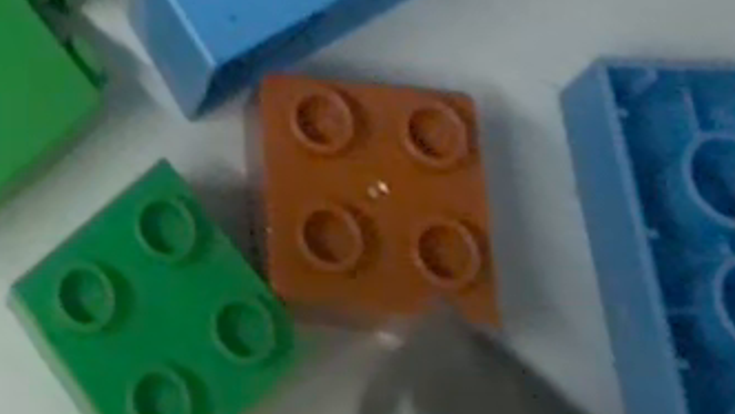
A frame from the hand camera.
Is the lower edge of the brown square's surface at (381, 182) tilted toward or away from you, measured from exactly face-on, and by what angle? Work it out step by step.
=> Normal (right, down, forward): x=0.25, y=-0.21, z=-0.95
Result: 13° toward me
